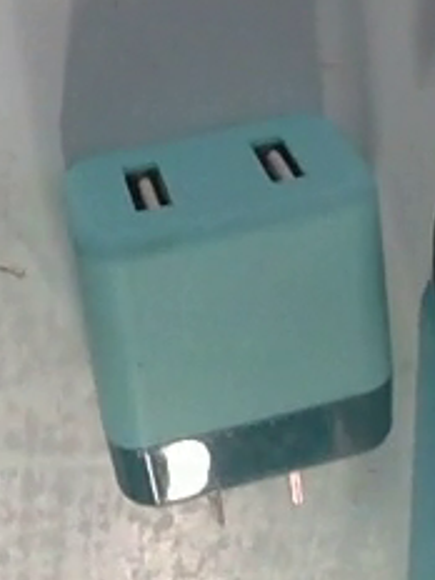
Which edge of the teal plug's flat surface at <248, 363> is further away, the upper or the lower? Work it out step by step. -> Normal (right, down, forward): x=0.22, y=0.50, z=-0.84
Result: the lower edge
